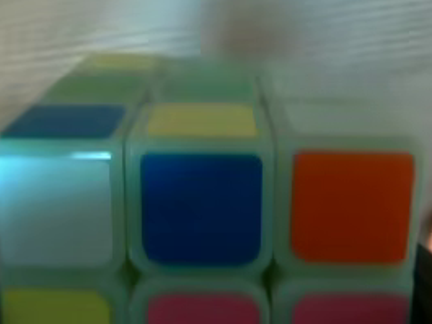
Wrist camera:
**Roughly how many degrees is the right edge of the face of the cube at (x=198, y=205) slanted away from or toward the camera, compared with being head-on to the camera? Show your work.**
Normal (right, down, forward): (0.00, 0.39, -0.92)
Result: 2 degrees toward

